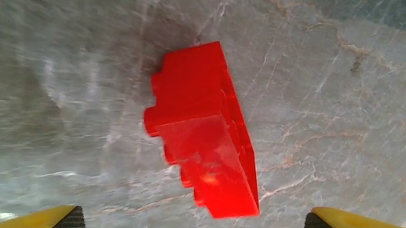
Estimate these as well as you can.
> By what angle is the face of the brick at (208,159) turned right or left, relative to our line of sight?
2° right.
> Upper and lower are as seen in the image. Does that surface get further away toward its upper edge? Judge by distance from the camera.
No.
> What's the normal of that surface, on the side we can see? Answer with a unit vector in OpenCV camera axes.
[0.02, 0.72, -0.70]
